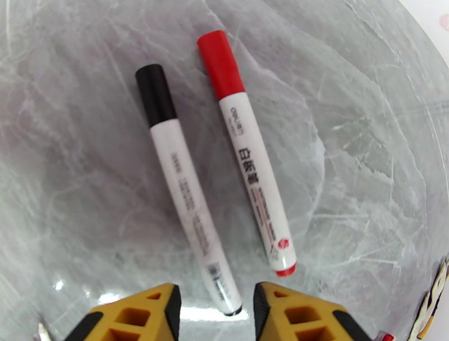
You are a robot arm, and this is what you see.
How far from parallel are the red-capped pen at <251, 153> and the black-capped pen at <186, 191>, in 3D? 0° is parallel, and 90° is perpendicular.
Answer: 1°.
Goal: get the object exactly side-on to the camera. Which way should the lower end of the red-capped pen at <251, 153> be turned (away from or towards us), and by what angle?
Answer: Turn it 4° towards us.
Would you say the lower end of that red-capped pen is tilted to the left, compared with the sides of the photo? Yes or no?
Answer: No.
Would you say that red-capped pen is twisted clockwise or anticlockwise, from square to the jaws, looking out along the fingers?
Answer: Anticlockwise.
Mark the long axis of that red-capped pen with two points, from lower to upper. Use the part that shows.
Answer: <287, 276> and <207, 33>
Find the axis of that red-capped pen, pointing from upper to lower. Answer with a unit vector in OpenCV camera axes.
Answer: [0.32, 0.94, 0.09]
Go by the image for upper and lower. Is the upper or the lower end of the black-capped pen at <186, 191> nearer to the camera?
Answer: Upper.
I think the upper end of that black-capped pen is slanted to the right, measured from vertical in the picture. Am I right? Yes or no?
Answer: No.
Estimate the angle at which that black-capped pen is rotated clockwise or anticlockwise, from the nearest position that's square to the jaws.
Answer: 19° anticlockwise.
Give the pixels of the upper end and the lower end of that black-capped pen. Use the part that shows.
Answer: <147, 65> and <233, 315>
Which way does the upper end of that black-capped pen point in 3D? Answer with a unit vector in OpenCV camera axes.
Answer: [-0.30, -0.95, -0.08]
